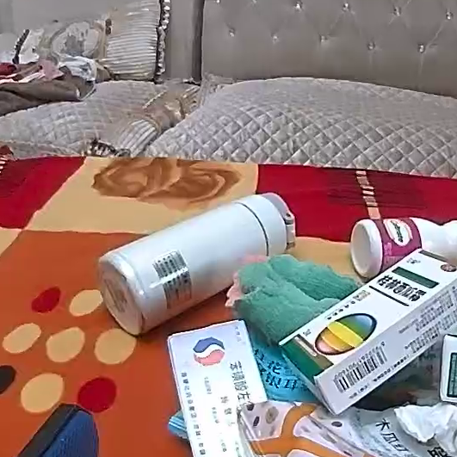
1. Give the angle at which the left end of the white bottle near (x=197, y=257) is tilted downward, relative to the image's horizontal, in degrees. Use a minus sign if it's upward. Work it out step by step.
Ends: left (x=108, y=309); right (x=288, y=206)
Result: 30
